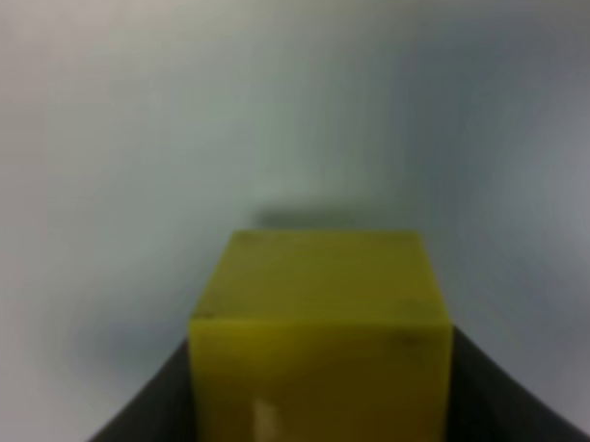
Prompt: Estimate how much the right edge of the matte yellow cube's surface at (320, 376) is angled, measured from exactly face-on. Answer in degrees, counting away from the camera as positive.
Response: -1

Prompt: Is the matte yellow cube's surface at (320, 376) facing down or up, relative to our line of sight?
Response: Down

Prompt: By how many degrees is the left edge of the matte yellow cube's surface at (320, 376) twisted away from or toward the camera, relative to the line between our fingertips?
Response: 5° away

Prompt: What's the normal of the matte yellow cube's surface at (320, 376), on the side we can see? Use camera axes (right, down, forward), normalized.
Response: x=-0.05, y=0.26, z=-0.96

